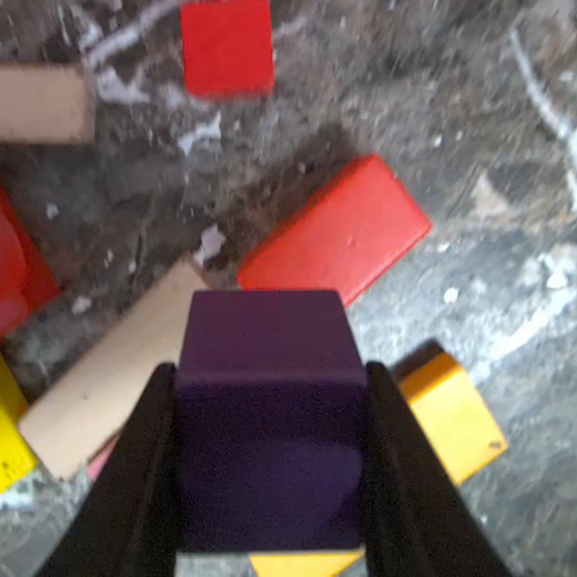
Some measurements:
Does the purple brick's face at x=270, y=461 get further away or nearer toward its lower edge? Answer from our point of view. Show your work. Normal (right, down, forward): x=0.05, y=0.44, z=-0.90
Result: Further away
